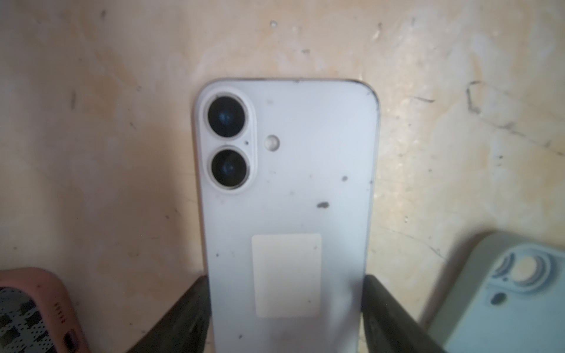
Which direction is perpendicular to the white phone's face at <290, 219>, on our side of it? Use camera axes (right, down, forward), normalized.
(0.00, 0.24, -0.97)
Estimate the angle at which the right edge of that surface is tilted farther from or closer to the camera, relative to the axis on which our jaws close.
1 degree farther from the camera
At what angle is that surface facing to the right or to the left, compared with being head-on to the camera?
3 degrees to the right
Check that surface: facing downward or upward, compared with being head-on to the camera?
downward
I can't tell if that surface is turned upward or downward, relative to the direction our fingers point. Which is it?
upward
